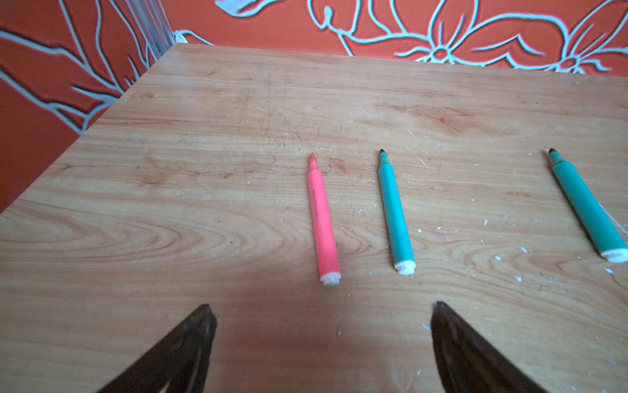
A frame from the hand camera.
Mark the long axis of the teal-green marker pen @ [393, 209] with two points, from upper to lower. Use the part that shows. [381, 149] and [405, 274]
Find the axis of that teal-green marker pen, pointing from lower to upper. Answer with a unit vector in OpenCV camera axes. x=0.04, y=-0.81, z=0.58
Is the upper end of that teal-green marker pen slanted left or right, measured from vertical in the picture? left
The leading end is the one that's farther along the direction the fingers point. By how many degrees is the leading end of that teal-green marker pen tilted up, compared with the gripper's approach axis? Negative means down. 26
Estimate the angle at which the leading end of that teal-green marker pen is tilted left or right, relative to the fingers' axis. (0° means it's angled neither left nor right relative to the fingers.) right by 3°
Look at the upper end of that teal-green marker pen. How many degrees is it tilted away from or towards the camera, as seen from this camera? away from the camera by 33°
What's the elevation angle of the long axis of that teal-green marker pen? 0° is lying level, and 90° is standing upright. 0°
